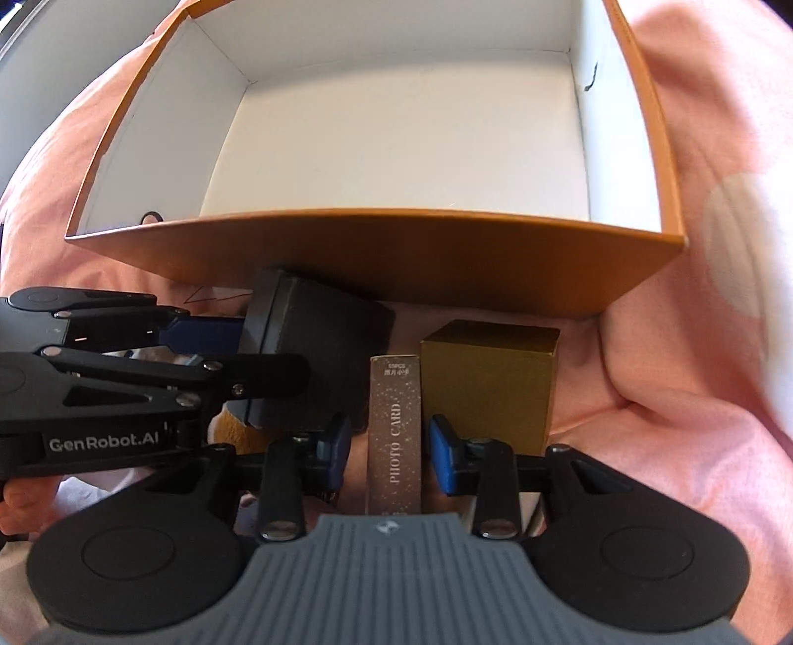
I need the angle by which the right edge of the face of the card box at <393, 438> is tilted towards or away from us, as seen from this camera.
5 deg towards
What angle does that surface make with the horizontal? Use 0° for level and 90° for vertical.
24 deg
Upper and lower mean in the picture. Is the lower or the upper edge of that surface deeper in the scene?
upper
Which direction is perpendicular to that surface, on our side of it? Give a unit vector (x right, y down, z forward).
(-0.08, -0.48, -0.87)
